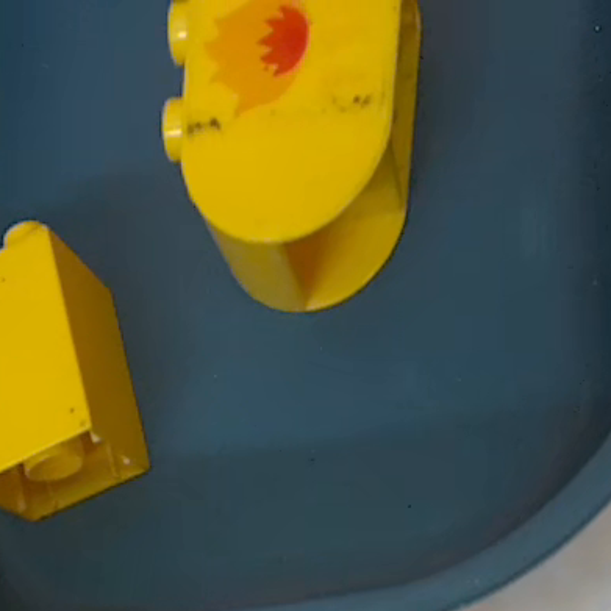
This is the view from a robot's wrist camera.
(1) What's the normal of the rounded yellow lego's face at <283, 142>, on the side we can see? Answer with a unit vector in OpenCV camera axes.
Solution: x=-0.18, y=-0.34, z=-0.92
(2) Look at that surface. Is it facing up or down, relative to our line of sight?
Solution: up
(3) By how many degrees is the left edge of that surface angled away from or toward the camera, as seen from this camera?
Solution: away by 13 degrees
